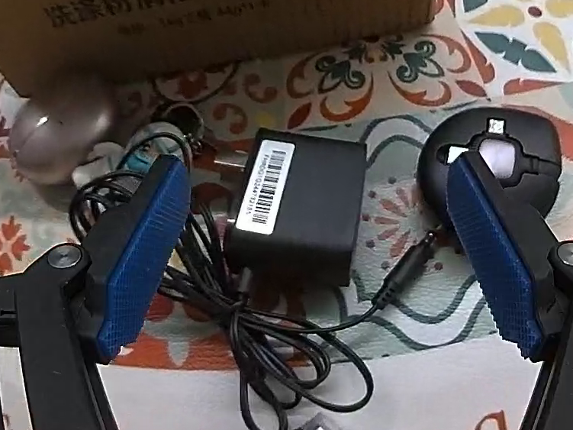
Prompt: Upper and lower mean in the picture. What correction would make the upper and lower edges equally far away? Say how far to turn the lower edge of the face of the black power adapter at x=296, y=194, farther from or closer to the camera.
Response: turn it 31 degrees farther from the camera

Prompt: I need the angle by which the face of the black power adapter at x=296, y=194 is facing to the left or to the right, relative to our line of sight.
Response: 2 degrees left

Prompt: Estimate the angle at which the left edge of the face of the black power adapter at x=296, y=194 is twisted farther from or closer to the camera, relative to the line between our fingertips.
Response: 0 degrees

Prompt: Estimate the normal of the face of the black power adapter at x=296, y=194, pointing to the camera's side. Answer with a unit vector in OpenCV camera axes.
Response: [-0.04, -0.47, -0.88]

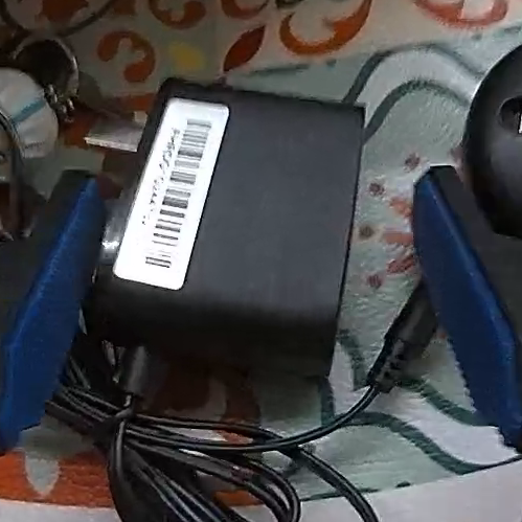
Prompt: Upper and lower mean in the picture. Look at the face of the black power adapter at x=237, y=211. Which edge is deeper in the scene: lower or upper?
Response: upper

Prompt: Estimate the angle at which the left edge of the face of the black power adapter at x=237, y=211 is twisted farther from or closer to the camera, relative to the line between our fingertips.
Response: 2 degrees farther

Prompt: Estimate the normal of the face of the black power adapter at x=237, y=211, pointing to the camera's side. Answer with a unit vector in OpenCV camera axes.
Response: [-0.03, -0.35, -0.94]

